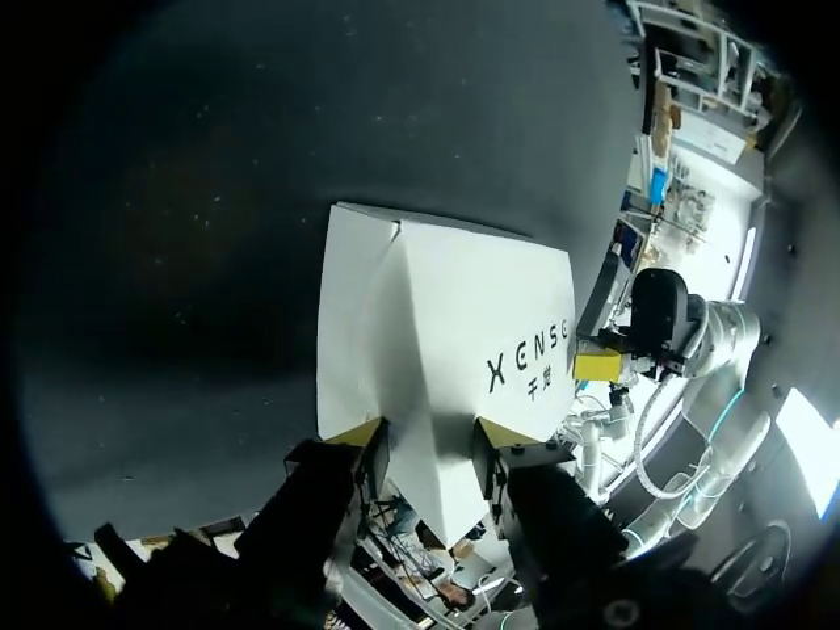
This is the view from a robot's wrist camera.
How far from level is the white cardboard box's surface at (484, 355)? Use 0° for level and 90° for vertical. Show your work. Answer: Normal (right, down, forward): (0.69, 0.01, -0.73)
Up: (0.66, 0.43, -0.62)
Result: 25°.
